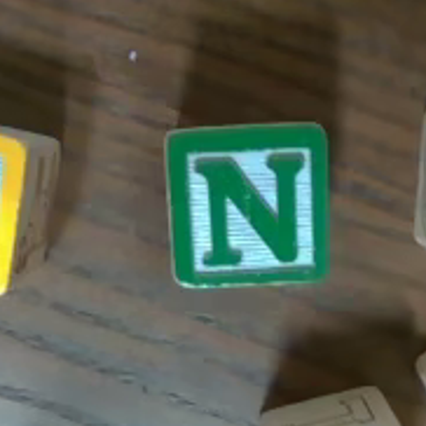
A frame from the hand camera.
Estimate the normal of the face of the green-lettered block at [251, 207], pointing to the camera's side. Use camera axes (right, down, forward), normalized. [-0.02, 0.11, -0.99]
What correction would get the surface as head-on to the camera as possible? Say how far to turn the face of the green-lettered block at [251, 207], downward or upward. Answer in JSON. {"turn": "up", "degrees": 6}
